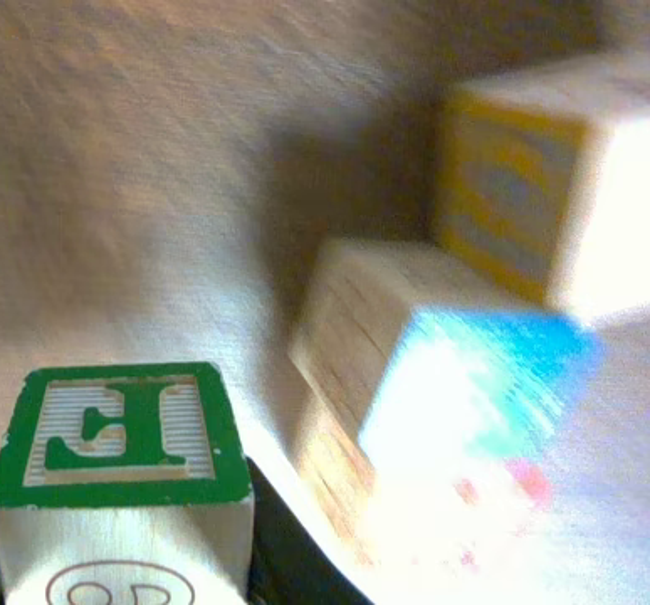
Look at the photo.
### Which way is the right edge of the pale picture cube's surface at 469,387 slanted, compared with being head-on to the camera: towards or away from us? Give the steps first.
Normal (right, down, forward): x=0.34, y=0.47, z=-0.81
Result: Away from us

